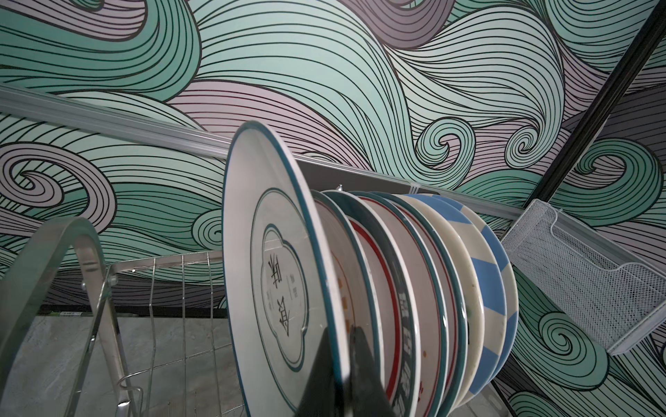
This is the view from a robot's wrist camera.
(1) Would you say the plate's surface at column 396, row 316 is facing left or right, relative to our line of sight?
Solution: left
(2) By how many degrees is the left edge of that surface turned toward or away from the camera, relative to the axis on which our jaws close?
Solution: away from the camera by 52 degrees
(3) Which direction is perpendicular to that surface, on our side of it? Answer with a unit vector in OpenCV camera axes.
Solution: (-0.80, -0.12, -0.58)
